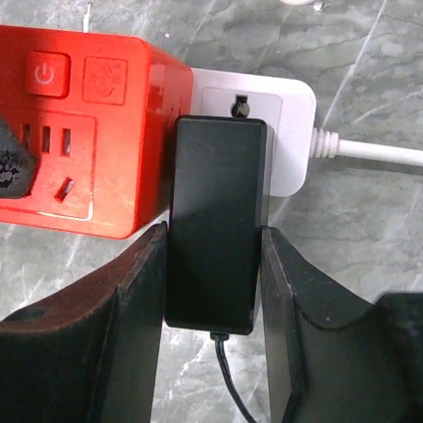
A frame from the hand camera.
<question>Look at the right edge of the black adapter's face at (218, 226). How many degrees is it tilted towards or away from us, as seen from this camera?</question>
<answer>6° towards</answer>
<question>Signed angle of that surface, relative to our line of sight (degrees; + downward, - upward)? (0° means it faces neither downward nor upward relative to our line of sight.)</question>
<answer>9</answer>
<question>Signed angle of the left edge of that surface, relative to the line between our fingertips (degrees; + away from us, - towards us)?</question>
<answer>3</answer>
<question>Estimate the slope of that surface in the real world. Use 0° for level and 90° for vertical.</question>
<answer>3°</answer>
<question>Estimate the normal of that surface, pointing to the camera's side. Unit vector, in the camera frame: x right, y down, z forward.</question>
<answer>(-0.12, 0.11, -0.99)</answer>
